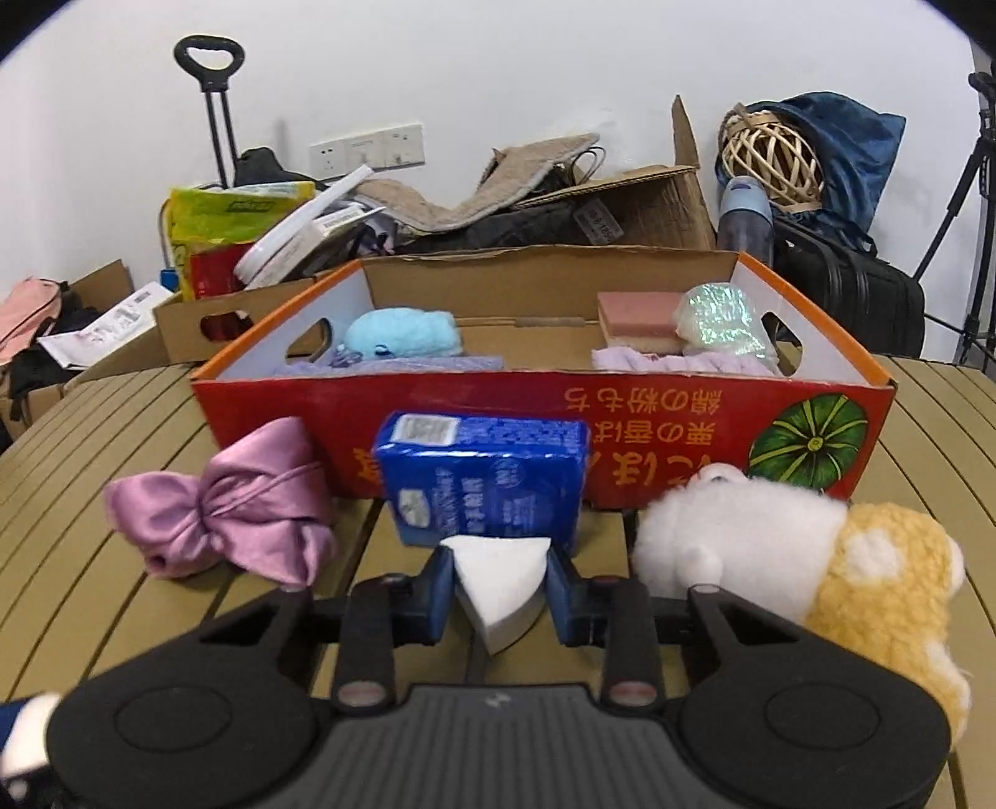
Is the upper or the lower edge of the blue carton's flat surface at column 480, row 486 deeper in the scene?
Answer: lower
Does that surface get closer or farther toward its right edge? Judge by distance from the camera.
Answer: closer
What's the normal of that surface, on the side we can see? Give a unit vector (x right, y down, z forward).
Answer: [-0.13, 0.48, -0.87]
